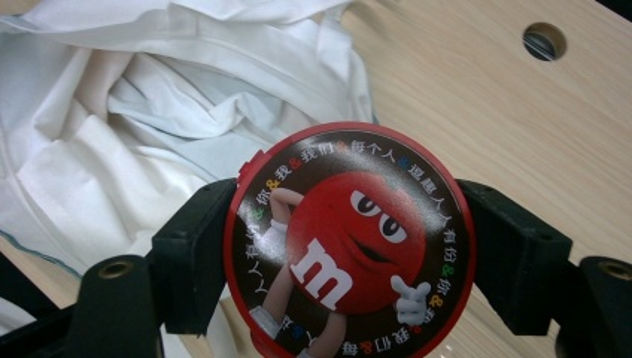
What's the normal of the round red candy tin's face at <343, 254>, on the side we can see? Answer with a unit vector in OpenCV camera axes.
x=0.02, y=-0.04, z=-1.00
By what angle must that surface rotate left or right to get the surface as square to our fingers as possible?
turn it left by 1 deg
